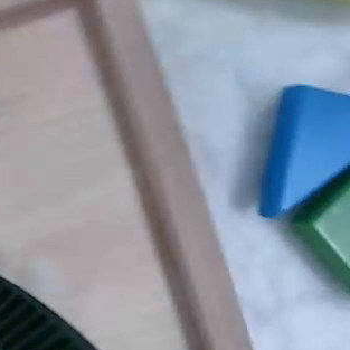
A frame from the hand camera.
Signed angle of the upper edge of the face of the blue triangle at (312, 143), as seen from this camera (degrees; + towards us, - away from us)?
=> 2
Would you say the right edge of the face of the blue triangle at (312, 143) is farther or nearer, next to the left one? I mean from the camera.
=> farther
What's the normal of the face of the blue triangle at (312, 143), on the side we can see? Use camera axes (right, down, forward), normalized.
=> [0.44, 0.08, -0.90]
